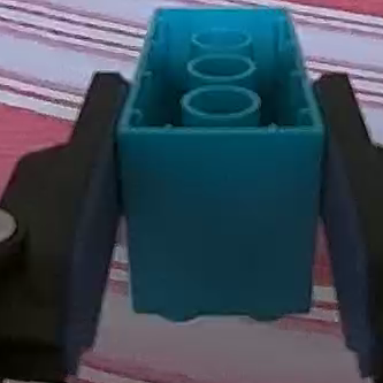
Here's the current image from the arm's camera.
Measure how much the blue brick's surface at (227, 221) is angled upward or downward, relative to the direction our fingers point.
up by 2 degrees
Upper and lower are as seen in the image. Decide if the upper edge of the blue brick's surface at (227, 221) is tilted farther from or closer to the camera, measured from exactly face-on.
closer
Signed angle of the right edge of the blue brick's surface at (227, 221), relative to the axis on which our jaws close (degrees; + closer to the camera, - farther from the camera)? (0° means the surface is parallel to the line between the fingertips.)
1
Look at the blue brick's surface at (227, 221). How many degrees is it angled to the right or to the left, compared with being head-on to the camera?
0 degrees
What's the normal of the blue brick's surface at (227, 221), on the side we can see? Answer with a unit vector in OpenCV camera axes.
[-0.04, 0.59, -0.81]
